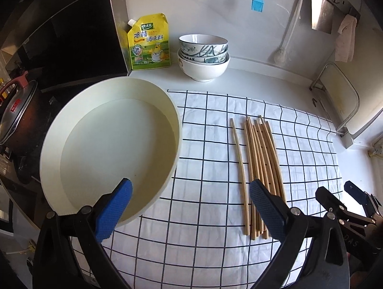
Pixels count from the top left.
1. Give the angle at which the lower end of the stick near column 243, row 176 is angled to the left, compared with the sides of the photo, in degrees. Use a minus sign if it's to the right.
-8
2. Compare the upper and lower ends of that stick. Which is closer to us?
lower
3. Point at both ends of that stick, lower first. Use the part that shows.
column 248, row 235 and column 232, row 118
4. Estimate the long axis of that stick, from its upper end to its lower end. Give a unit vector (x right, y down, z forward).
[0.03, 0.89, -0.46]
